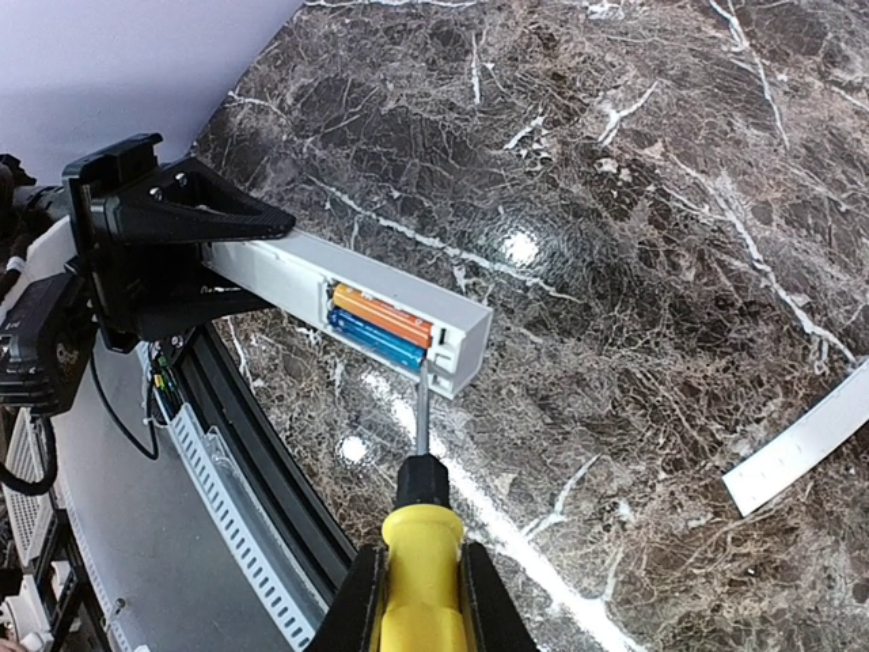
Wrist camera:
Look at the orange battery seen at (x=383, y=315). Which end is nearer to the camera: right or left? the right end
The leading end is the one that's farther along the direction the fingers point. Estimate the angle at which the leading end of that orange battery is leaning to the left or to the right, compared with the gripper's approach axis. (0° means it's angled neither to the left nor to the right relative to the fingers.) 58 deg to the left
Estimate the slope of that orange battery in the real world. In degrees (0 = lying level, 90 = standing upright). 6 deg
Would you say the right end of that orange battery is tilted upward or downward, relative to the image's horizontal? downward
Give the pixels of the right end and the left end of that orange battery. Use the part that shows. (x=433, y=338) and (x=333, y=293)
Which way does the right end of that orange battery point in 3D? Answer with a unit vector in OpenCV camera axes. x=0.85, y=0.38, z=-0.38
